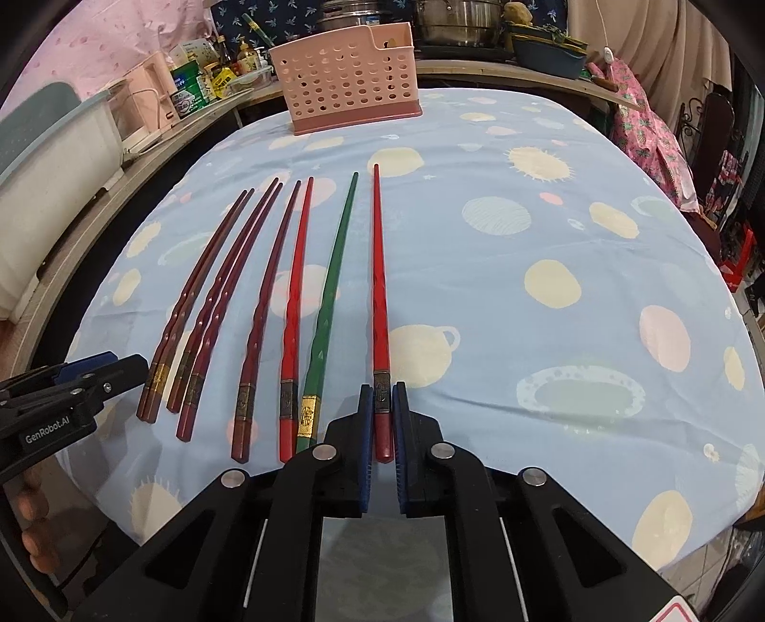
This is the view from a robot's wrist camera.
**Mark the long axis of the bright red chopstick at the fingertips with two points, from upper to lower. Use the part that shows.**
(375, 163) and (385, 462)

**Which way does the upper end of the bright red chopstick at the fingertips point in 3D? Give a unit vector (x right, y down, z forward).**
(-0.03, -0.80, 0.60)

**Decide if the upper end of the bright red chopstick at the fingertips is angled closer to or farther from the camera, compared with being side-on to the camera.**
Farther from the camera

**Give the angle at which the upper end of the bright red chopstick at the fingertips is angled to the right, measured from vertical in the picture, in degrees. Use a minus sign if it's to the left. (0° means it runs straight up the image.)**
-2

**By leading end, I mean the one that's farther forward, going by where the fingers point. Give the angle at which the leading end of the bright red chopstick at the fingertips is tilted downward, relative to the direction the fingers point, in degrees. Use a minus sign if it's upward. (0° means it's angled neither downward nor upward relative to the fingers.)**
-40

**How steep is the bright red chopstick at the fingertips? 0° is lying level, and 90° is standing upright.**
1°

